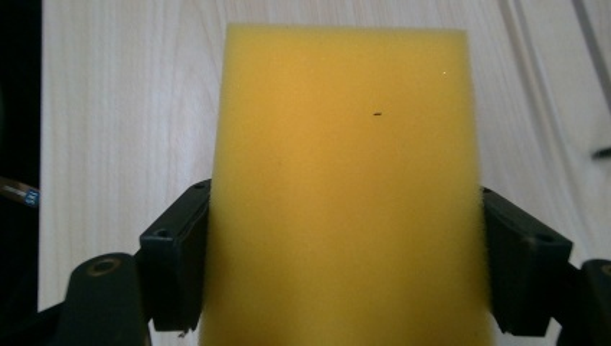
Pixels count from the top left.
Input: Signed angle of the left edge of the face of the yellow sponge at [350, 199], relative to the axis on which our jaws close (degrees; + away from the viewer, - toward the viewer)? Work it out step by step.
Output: Normal (right, down, forward): x=0.00, y=-0.17, z=-0.99
Line between the fingertips: x=1.00, y=0.01, z=0.01
Result: 0
